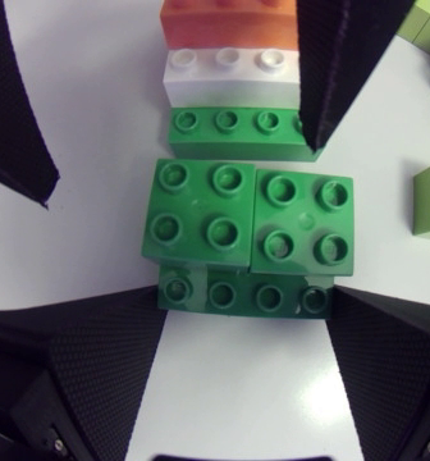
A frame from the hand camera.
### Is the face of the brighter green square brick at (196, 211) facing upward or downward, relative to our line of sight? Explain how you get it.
Normal (right, down, forward): (-0.15, -0.24, -0.96)
Result: up

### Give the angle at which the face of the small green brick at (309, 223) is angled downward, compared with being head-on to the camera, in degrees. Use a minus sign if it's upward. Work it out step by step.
Normal (right, down, forward): (-0.11, -0.19, -0.98)
Result: -13

